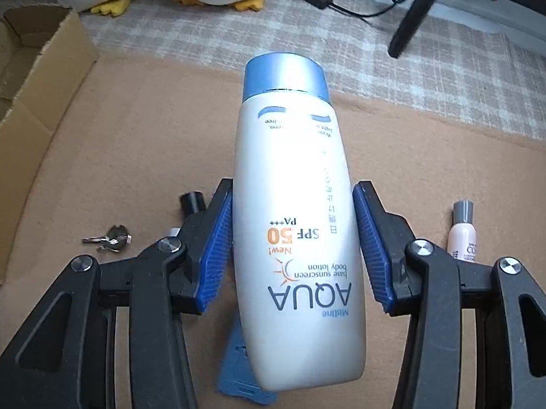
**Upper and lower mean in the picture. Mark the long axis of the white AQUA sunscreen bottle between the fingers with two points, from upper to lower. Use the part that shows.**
(286, 51) and (313, 389)

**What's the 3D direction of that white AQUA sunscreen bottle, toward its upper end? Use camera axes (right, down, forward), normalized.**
x=-0.04, y=-0.97, z=0.26

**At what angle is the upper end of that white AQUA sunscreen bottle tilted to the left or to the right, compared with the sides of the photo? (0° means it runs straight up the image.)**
Left by 5°.

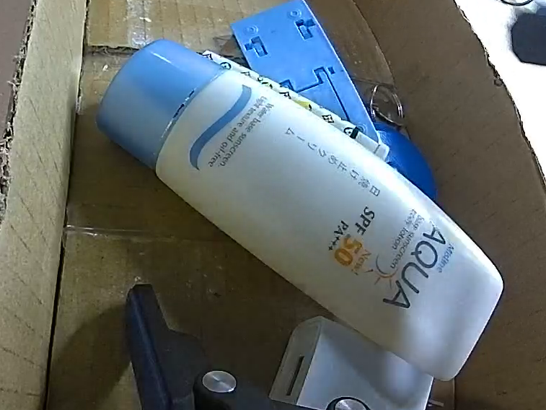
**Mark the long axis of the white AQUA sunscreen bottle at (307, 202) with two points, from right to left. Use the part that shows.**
(473, 353) and (120, 67)

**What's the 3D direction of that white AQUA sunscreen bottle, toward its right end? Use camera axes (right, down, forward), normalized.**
x=0.78, y=0.61, z=-0.13

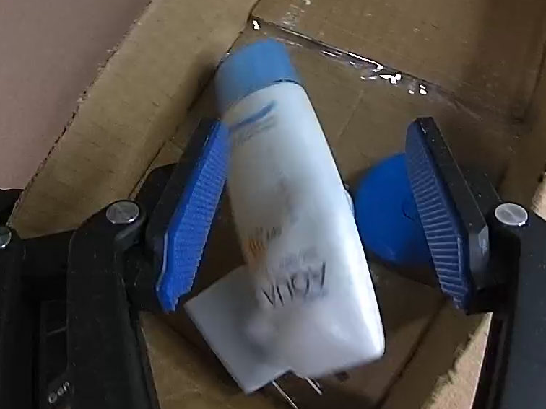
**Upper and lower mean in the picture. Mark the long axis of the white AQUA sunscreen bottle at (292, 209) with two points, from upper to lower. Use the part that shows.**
(252, 42) and (338, 372)

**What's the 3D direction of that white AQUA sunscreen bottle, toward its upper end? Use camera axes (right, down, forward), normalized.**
x=-0.20, y=-0.92, z=0.34

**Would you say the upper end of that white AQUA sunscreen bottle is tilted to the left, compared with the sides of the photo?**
Yes.

